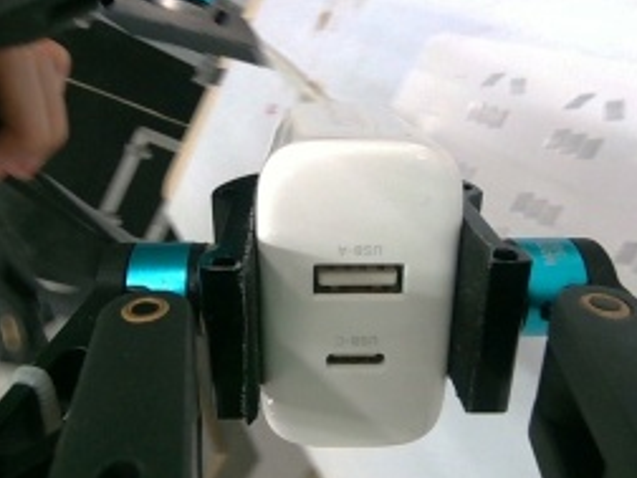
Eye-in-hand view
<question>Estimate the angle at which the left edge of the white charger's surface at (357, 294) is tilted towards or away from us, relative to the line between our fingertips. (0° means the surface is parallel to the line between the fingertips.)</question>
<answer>2° away from us</answer>
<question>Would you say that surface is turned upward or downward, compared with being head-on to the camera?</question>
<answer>downward</answer>
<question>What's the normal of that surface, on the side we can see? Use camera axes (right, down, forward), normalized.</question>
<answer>(0.03, 0.28, -0.96)</answer>
